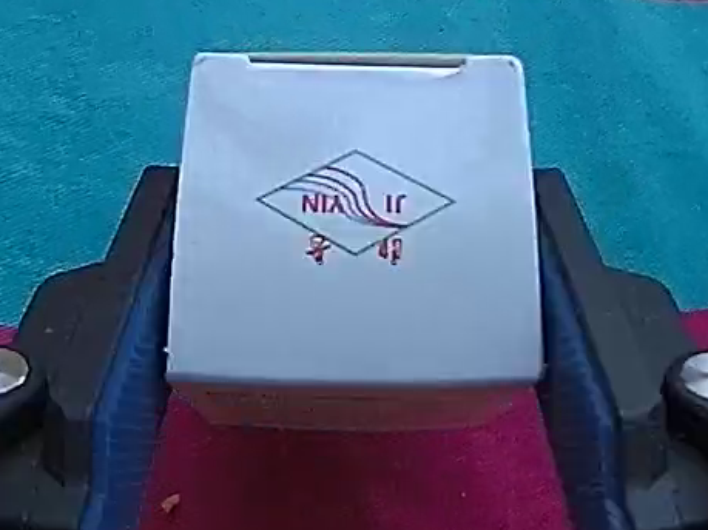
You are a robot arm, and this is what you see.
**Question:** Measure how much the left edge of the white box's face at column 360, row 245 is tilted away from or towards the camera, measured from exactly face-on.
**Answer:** Towards the camera by 3 degrees.

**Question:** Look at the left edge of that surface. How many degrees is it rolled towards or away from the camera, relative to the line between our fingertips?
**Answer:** Towards the camera by 1 degree.

